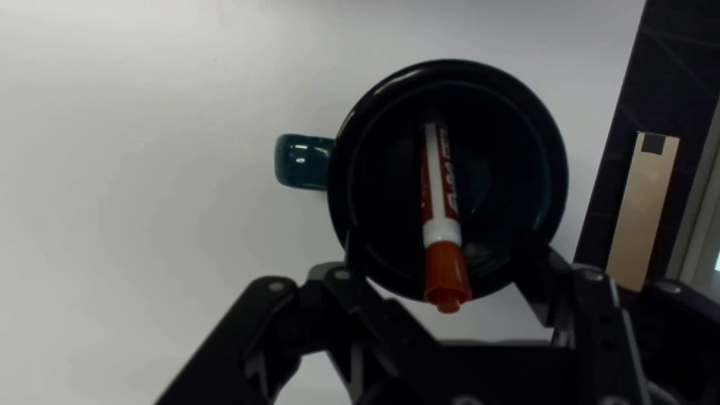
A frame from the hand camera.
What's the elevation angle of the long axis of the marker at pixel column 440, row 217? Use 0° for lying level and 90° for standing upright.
46°
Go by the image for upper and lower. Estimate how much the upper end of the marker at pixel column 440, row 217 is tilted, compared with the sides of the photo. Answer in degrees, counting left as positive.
5
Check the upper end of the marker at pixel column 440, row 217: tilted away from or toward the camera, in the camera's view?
away
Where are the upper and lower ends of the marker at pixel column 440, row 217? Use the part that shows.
column 433, row 123 and column 448, row 313
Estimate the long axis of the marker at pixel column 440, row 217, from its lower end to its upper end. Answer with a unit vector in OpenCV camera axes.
x=0.05, y=-0.79, z=0.61
